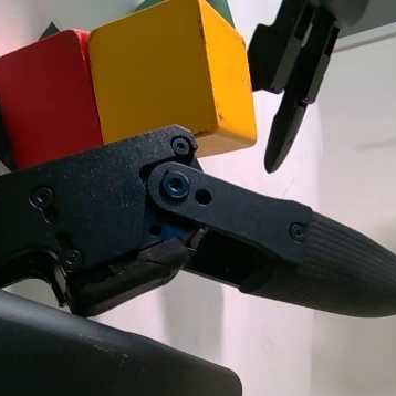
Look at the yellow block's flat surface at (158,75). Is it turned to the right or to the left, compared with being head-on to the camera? left
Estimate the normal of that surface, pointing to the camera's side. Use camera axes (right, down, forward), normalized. x=-0.39, y=0.02, z=-0.92
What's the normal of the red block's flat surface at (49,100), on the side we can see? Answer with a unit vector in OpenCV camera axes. x=-0.37, y=0.17, z=-0.91
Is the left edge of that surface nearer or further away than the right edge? further away
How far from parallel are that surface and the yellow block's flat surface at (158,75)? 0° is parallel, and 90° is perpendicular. 9 degrees
